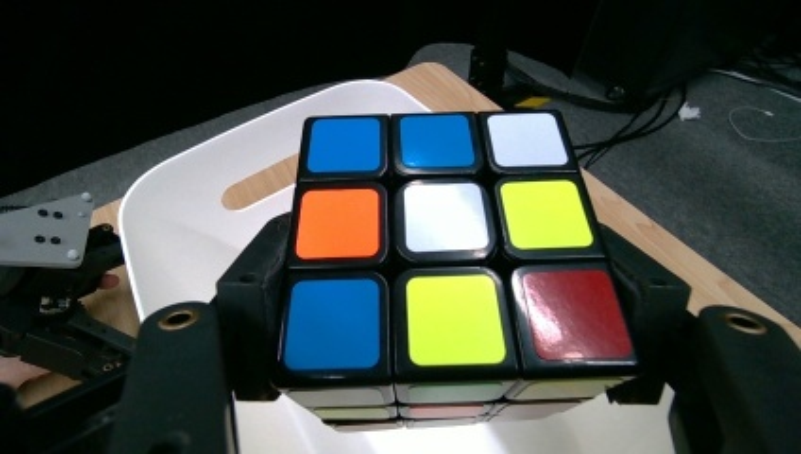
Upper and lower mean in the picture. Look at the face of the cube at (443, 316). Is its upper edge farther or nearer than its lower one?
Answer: Farther.
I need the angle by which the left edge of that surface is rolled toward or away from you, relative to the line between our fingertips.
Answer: Away from me by 1 degree.
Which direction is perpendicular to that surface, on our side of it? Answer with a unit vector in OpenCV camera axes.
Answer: (-0.01, -0.52, -0.85)
